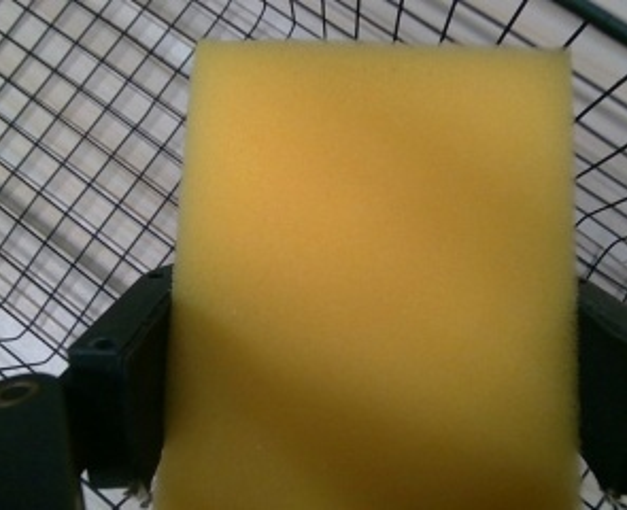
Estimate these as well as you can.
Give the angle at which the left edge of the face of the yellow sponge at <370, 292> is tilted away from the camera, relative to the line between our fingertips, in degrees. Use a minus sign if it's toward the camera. 2
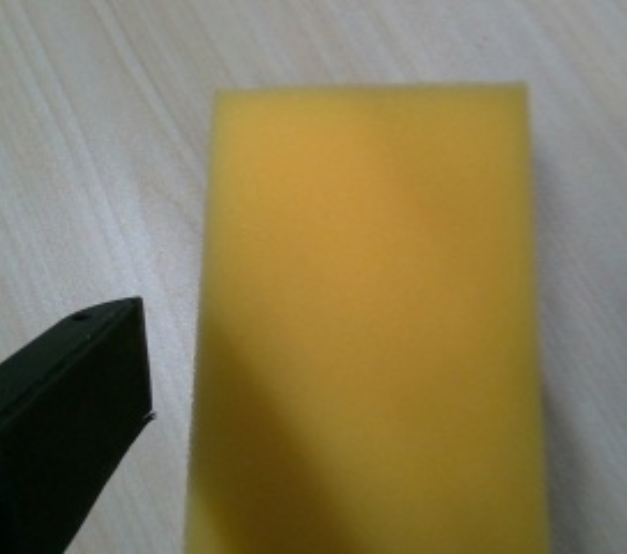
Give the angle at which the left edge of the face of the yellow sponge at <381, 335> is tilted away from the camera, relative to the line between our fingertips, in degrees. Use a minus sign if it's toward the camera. 5
